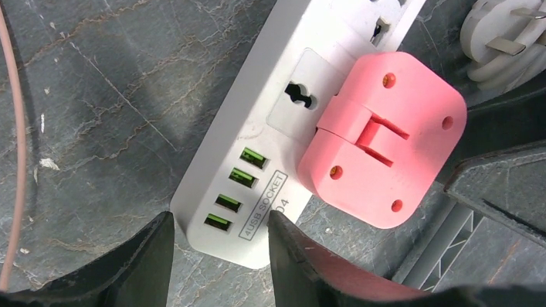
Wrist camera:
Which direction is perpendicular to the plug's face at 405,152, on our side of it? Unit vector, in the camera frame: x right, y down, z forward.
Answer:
x=0.37, y=0.20, z=-0.91
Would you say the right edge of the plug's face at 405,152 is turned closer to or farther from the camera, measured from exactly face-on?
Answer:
farther
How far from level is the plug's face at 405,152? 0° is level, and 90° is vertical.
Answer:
7°
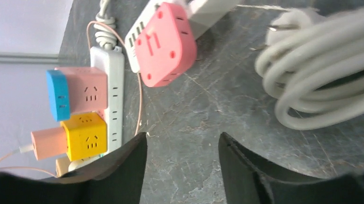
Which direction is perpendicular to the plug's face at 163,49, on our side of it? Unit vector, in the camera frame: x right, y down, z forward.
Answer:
x=-0.76, y=0.10, z=-0.64
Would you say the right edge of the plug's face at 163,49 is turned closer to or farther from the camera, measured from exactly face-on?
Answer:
closer
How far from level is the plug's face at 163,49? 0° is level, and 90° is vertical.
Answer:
0°
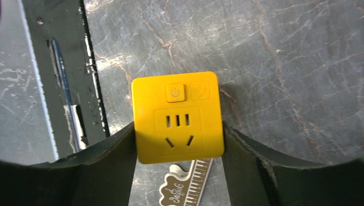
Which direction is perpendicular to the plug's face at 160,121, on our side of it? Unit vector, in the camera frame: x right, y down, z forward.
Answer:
x=-0.01, y=-0.02, z=-1.00
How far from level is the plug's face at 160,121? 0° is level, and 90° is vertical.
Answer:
25°
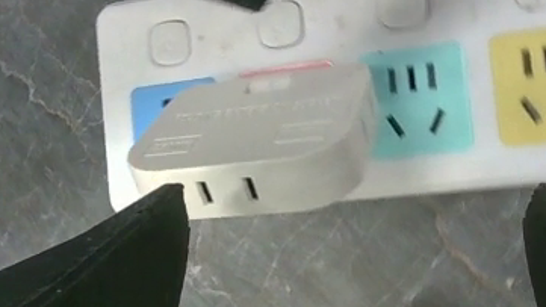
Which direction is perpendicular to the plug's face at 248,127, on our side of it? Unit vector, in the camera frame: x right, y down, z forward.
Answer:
x=-0.28, y=-0.83, z=-0.49
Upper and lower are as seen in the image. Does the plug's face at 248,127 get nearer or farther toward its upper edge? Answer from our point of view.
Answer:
farther
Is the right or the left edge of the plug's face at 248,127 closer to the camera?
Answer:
right
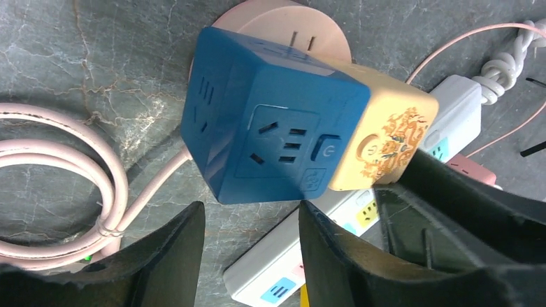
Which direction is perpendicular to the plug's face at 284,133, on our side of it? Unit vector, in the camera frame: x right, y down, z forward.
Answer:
x=0.47, y=0.48, z=-0.74
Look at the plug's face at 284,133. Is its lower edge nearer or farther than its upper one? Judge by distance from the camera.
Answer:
farther
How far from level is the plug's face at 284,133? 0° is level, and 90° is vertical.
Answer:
3°
